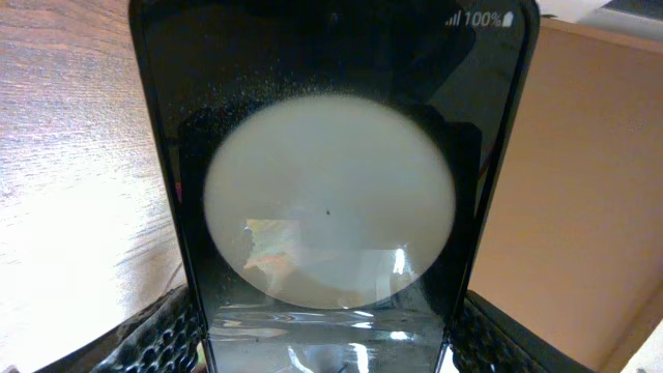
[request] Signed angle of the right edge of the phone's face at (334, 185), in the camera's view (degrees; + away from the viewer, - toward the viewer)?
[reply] -1
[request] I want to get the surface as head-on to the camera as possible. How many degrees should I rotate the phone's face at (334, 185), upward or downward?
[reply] turn it 25 degrees upward
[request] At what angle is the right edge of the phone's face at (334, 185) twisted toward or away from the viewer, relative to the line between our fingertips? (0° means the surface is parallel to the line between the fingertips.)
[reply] 1 degree toward the viewer
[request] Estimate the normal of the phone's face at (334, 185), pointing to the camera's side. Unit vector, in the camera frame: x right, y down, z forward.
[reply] x=-0.02, y=0.42, z=-0.91
